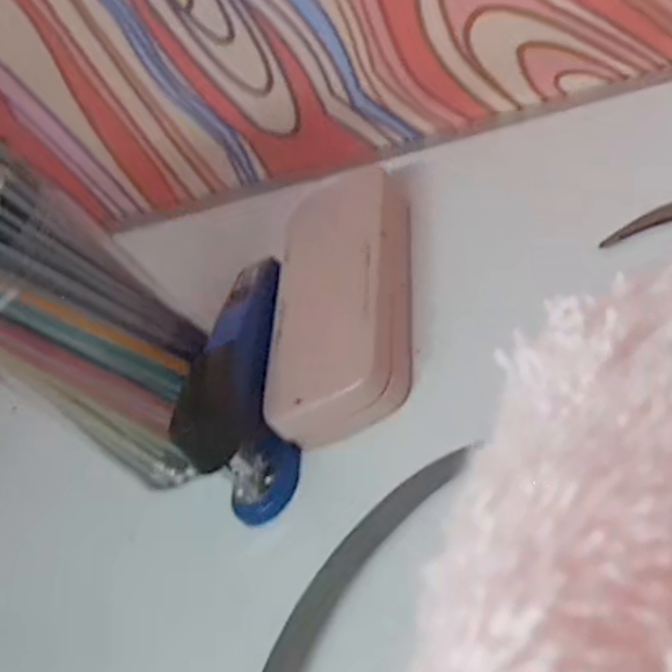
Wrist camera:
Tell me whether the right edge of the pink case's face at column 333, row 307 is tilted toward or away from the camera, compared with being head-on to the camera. Toward the camera.
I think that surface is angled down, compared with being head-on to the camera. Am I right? No.
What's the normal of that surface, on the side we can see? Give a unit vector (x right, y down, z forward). (-0.58, -0.59, -0.56)
